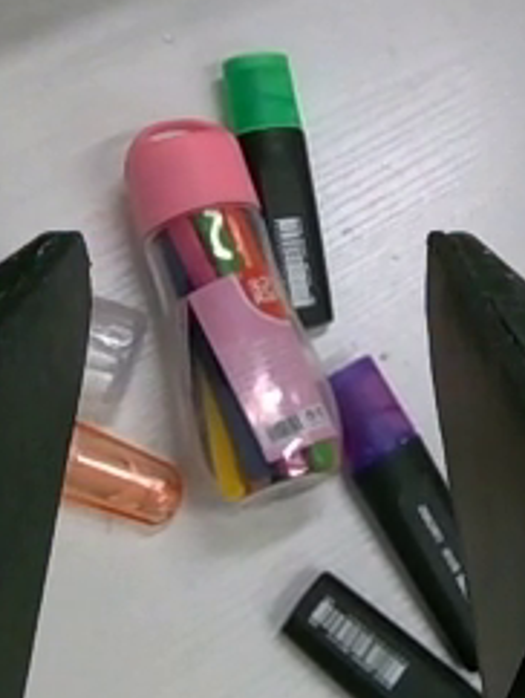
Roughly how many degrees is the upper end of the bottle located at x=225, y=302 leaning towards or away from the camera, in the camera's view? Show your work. Ends: upper x=172, y=121; lower x=282, y=490
Axis, lower to upper (right, down, forward): [-0.29, -0.92, 0.27]
Result: away by 19 deg
